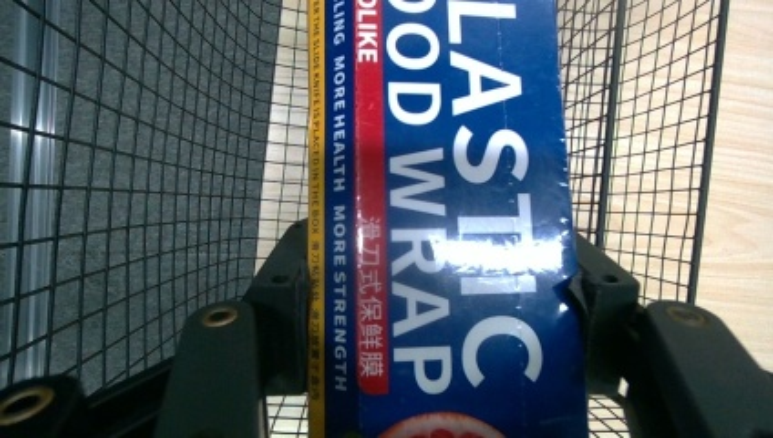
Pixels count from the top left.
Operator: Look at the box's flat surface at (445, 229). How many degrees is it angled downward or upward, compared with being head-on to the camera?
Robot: Upward by 4 degrees.
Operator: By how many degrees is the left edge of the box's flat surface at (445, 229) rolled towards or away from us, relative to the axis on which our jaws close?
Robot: Towards us by 5 degrees.
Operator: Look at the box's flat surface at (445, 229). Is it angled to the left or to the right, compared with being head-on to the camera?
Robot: To the right.
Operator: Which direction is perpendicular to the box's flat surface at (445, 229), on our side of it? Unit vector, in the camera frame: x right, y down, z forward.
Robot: [0.08, -0.09, -0.99]
